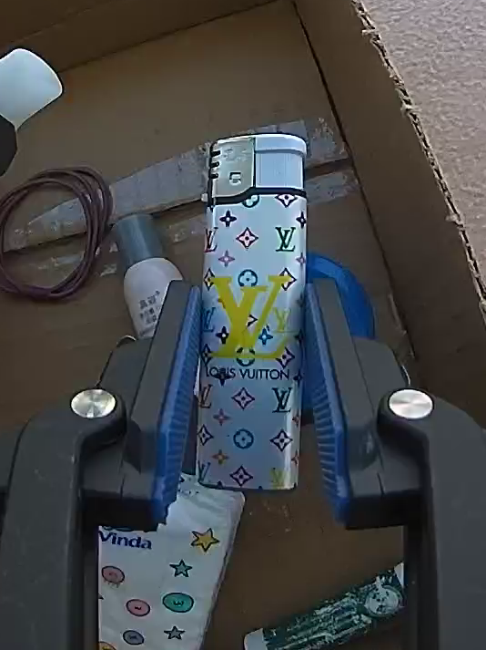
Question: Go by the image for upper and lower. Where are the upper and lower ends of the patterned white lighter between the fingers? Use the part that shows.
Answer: (x=260, y=132) and (x=245, y=490)

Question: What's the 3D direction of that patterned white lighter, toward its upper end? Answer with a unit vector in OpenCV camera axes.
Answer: (0.04, -1.00, 0.01)

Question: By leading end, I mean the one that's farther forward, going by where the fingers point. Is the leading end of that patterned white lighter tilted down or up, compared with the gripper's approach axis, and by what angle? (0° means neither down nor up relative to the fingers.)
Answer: Up by 57 degrees

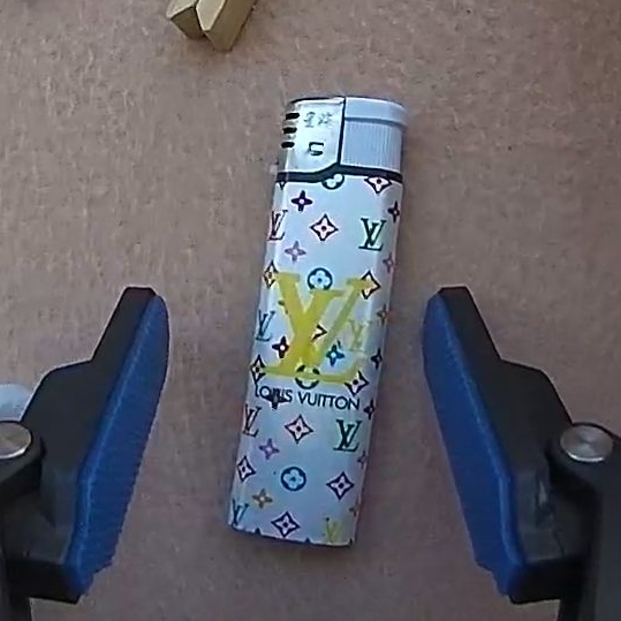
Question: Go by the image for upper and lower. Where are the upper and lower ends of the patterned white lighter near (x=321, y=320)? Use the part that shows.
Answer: (x=351, y=95) and (x=288, y=542)

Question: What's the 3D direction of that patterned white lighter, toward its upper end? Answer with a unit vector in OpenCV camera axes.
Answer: (0.14, -0.99, 0.02)

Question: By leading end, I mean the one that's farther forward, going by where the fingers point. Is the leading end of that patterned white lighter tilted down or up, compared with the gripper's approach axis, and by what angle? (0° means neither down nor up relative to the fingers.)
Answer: Up by 59 degrees

